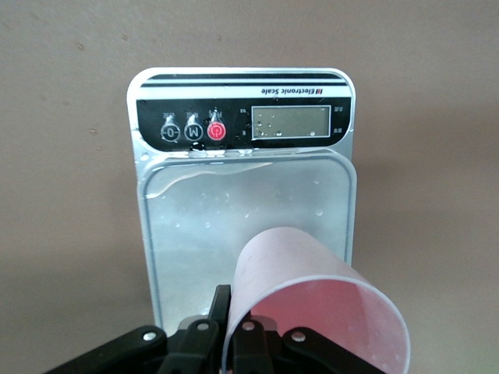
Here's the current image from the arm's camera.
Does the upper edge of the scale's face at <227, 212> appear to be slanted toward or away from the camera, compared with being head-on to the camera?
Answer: toward
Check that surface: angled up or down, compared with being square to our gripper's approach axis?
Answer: down
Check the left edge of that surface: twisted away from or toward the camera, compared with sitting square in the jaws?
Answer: toward
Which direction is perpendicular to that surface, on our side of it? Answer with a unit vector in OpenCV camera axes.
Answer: (0.14, 0.24, -0.96)
